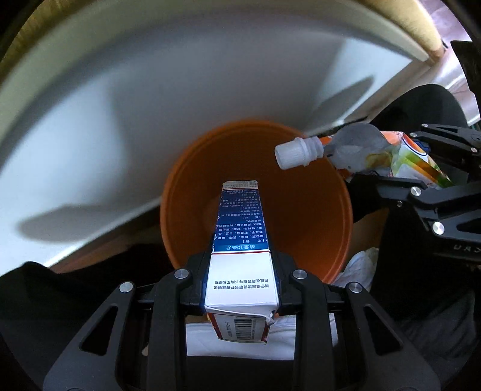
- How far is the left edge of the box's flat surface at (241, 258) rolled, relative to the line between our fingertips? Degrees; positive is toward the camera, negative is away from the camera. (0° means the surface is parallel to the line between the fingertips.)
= -4
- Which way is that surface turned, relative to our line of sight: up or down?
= Up
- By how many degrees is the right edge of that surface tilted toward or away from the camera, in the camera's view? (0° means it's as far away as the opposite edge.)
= 4° toward
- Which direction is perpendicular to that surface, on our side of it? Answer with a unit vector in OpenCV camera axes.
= x=-0.06, y=-0.88, z=-0.47
